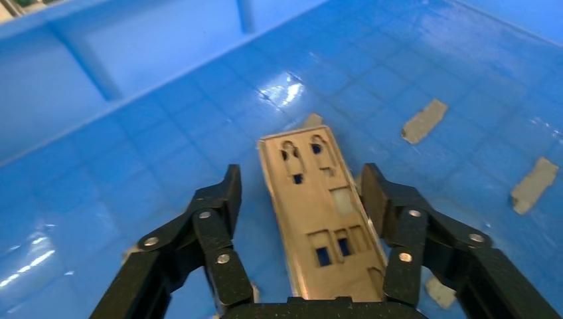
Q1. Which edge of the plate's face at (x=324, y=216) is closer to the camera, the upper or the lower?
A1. lower

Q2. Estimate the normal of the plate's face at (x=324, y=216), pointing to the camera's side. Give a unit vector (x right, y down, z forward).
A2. [-0.02, -0.55, -0.83]

